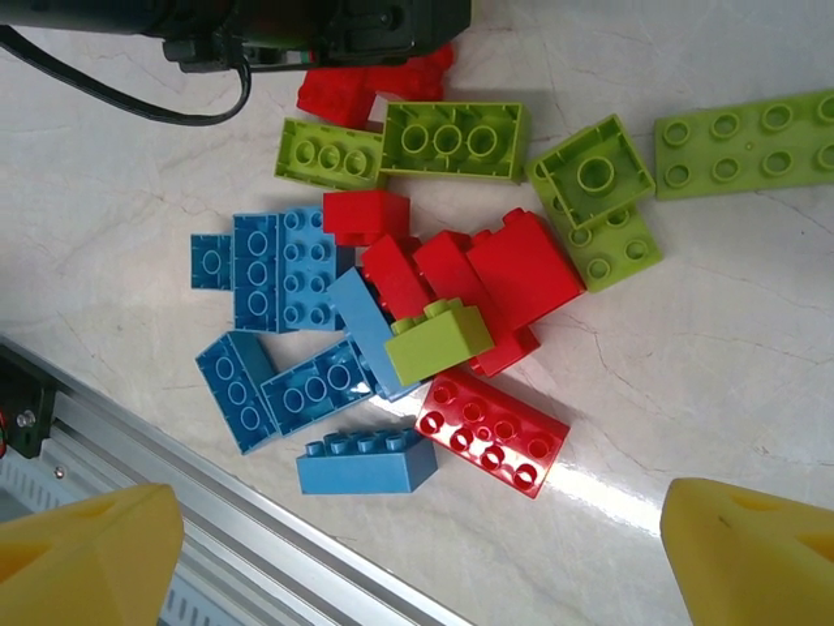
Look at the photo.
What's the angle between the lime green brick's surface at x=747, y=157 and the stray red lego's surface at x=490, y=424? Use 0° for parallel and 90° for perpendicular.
0°
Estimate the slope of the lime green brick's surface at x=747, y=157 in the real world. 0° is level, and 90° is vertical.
1°
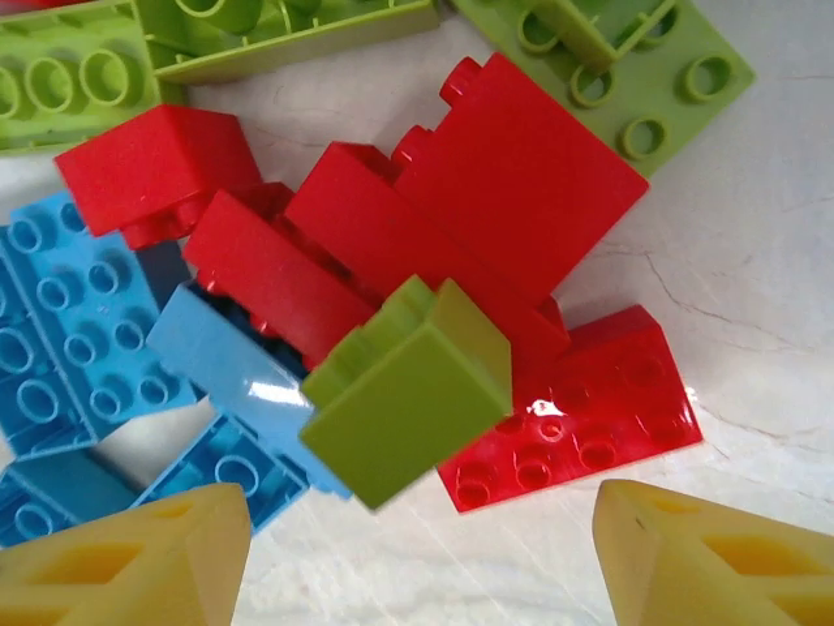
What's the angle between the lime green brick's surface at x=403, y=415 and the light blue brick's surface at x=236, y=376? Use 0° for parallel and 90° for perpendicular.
1°
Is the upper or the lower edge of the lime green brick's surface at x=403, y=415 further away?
the lower edge
